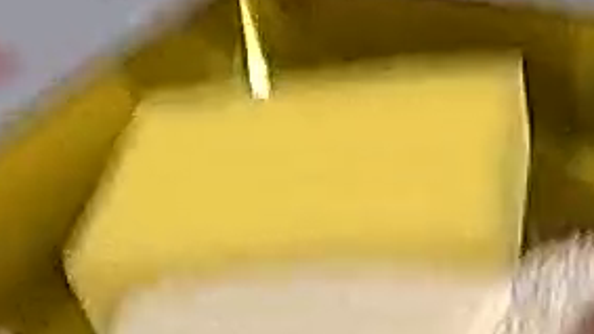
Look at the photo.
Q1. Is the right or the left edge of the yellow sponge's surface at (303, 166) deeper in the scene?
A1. the left edge

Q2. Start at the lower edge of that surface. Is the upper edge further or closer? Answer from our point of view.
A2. further

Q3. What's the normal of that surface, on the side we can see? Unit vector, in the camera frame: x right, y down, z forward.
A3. x=-0.26, y=-0.75, z=-0.61

